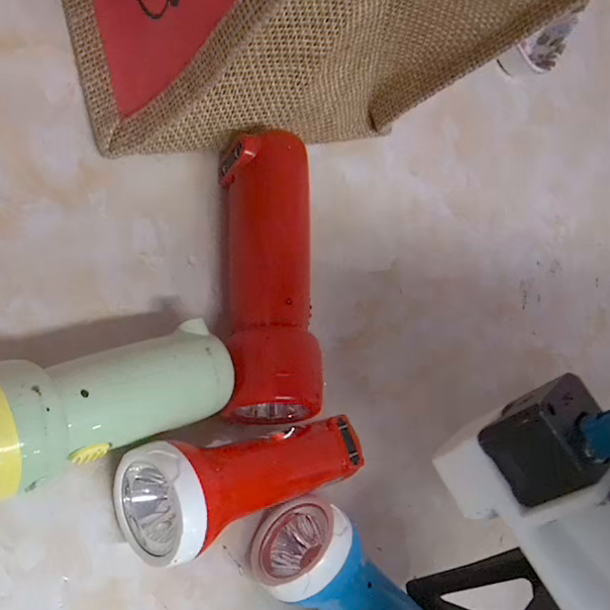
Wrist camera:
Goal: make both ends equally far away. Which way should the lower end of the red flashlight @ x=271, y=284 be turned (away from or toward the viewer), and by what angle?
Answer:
turn it away from the viewer by 25°
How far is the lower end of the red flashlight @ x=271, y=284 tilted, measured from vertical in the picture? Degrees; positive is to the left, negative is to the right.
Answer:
-3
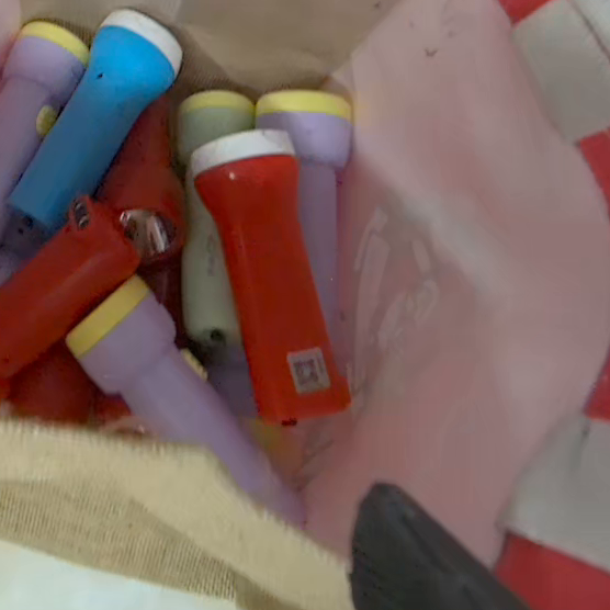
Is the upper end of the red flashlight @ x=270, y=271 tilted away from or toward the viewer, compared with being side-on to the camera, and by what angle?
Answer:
away from the viewer by 3°
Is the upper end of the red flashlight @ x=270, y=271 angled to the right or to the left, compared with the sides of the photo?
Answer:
to the left
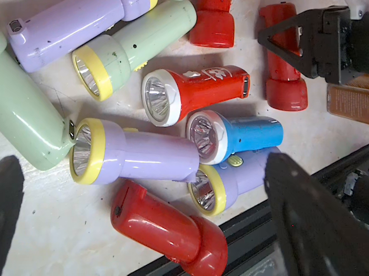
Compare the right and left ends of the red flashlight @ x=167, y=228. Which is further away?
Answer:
the right end
